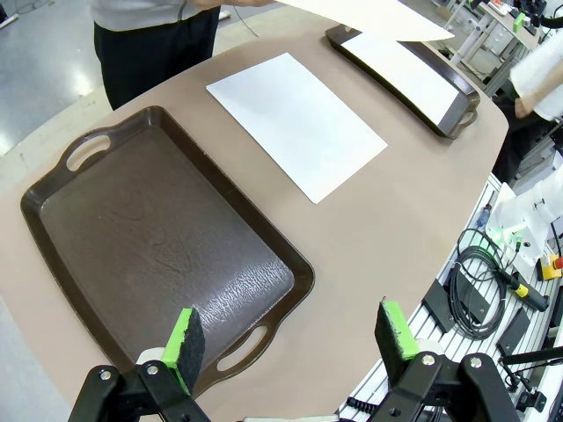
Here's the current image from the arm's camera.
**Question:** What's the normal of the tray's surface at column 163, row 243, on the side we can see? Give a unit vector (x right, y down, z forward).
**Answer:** (0.21, -0.38, -0.90)

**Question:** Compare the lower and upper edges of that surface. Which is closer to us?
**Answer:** The lower edge.

